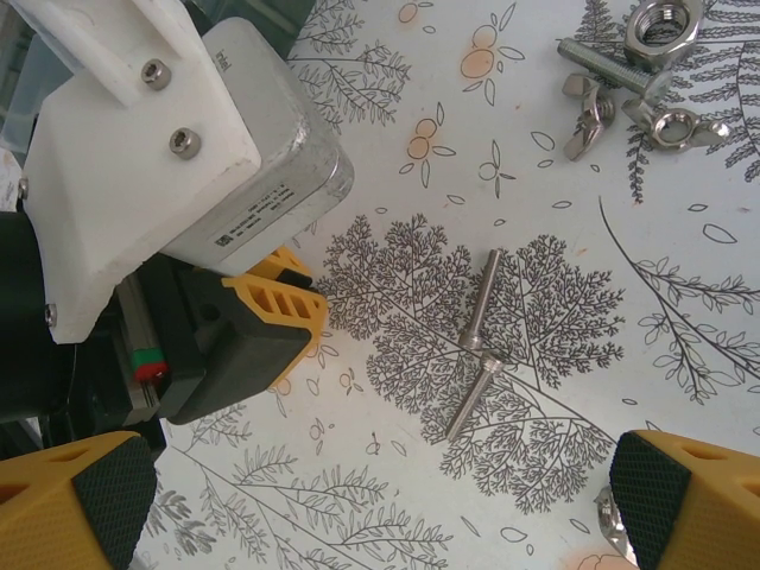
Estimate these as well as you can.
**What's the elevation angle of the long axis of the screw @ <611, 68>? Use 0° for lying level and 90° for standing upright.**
8°

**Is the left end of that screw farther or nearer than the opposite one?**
farther

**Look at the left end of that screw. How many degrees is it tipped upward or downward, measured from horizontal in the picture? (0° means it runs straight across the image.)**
upward by 25°

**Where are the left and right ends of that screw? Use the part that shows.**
<558, 44> and <665, 94>

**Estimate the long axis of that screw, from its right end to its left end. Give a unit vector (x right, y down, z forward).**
x=-0.52, y=-0.64, z=0.56

